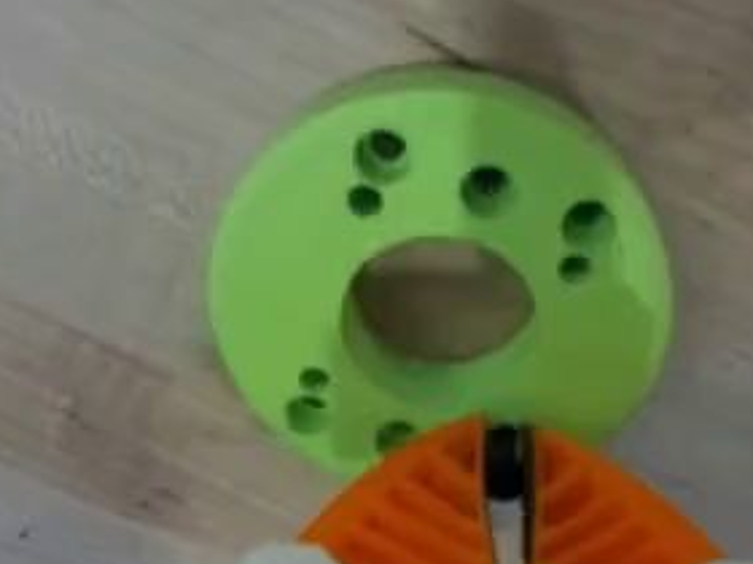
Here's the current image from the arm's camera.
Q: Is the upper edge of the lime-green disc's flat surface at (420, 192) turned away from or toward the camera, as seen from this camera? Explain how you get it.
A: Normal (right, down, forward): (-0.11, 0.43, -0.89)
Result: toward the camera
